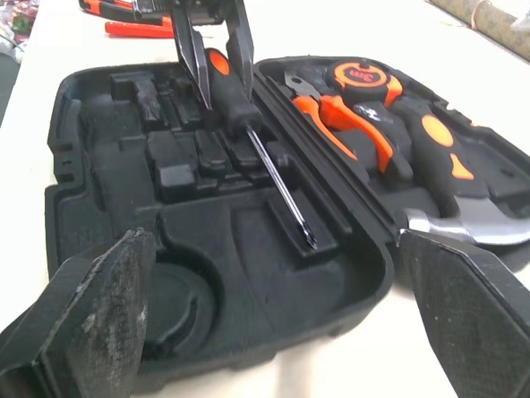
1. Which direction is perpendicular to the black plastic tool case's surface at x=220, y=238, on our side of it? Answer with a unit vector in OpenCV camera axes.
(0.19, -0.74, -0.64)
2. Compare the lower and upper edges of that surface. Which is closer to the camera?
Lower
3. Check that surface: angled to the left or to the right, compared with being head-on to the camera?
Right
